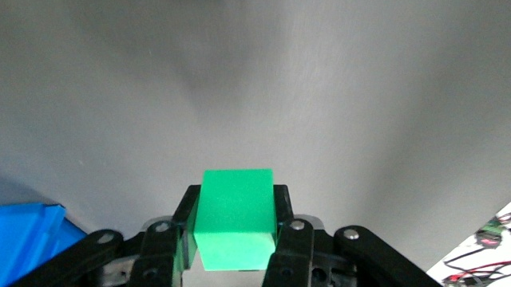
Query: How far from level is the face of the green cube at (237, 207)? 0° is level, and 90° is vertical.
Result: 82°
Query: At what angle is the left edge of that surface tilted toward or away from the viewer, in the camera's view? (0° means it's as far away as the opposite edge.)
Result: 2° away
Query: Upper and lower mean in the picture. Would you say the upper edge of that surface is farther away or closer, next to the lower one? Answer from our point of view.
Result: farther away
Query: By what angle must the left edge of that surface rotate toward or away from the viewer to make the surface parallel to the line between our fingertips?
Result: turn it 2° away from the viewer
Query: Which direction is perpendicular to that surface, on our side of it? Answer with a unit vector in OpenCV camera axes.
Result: (0.00, -0.70, -0.71)
